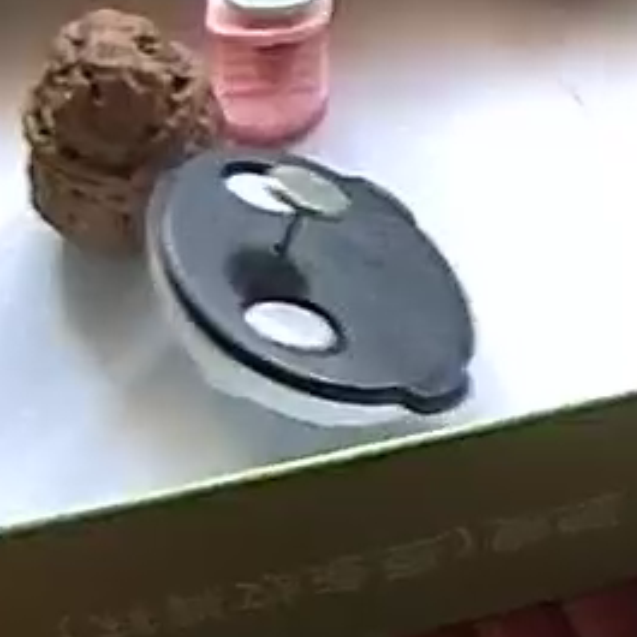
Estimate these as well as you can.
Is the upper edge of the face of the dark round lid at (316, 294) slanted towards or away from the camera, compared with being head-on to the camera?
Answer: away
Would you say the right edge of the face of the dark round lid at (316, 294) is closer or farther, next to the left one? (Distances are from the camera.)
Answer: farther
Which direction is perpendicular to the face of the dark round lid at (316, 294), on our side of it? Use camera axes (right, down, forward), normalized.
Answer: (0.36, -0.73, -0.59)
